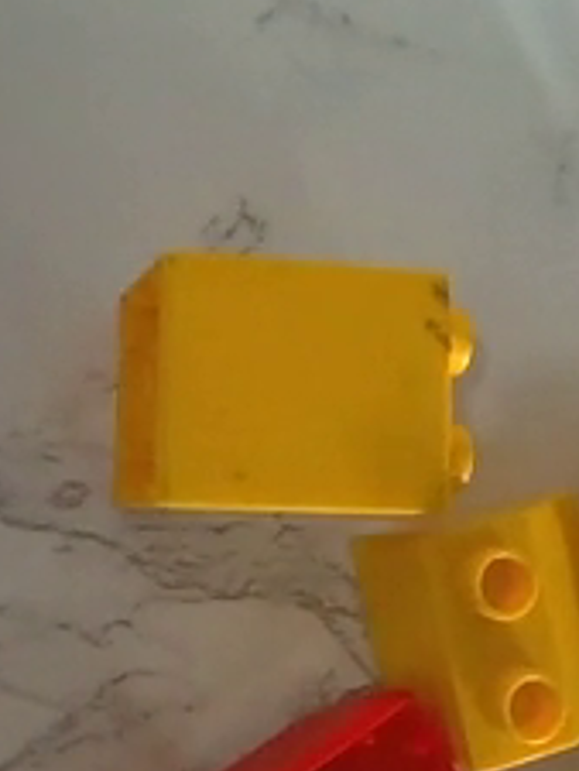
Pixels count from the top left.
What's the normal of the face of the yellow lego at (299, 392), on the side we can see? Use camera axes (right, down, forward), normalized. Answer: (0.27, -0.10, -0.96)
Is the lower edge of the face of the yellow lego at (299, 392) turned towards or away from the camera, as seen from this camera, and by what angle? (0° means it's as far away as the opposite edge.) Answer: 5 degrees towards.
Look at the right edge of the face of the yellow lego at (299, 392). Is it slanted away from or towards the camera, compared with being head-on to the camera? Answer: Away.
